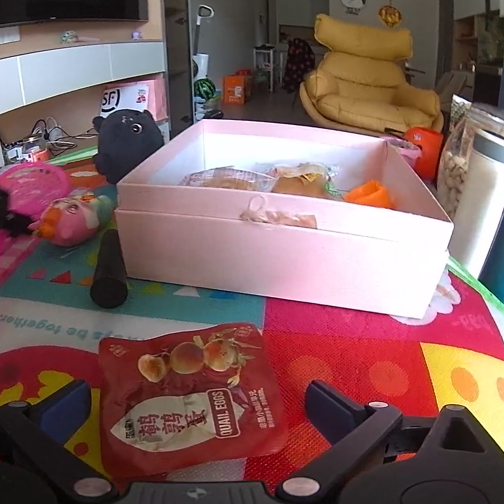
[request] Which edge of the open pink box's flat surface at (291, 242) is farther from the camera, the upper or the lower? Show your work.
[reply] Normal (right, down, forward): [-0.13, 0.46, -0.88]
Result: The lower edge.
